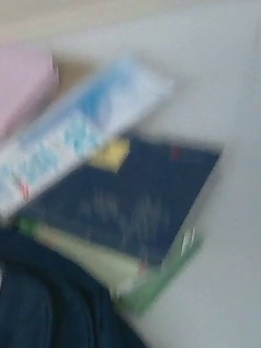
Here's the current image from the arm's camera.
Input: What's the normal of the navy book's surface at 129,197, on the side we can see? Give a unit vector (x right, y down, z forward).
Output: (0.00, -0.60, -0.80)
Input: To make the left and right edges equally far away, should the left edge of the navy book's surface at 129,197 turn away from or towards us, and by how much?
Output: Turn it 1° away from us.
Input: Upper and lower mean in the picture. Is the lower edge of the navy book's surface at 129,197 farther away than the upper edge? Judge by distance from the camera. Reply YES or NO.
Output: NO
